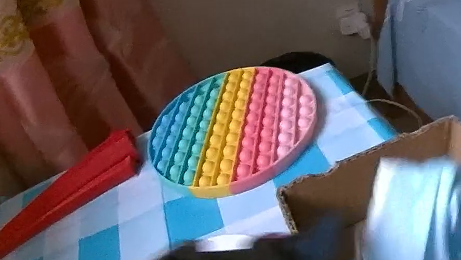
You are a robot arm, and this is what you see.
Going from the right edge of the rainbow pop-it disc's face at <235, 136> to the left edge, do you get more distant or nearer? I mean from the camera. More distant.
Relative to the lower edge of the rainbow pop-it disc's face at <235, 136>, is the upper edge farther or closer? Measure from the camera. Farther.
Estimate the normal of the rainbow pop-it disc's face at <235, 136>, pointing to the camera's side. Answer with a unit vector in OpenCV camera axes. x=-0.29, y=-0.74, z=-0.60
